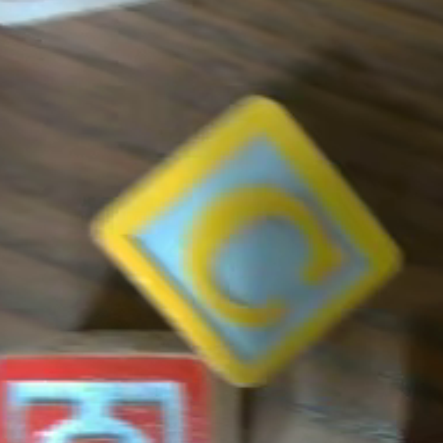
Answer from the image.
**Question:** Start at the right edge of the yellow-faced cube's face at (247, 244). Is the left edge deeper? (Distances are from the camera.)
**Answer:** Yes

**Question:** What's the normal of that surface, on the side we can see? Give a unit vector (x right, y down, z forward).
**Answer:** [-0.19, -0.02, -0.98]

